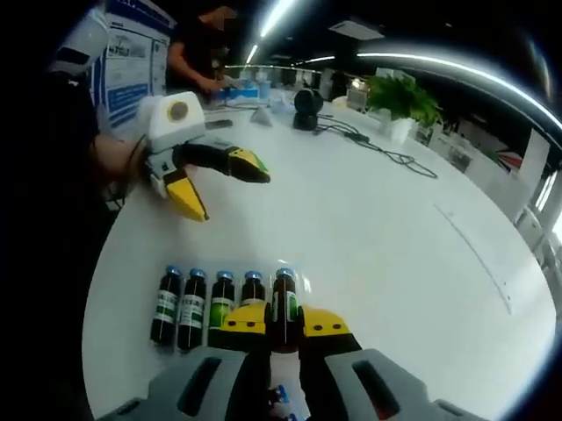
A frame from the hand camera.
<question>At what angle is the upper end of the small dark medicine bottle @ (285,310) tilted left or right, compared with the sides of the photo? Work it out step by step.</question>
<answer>Ends: upper (285,268); lower (284,352)
Result: 0°</answer>
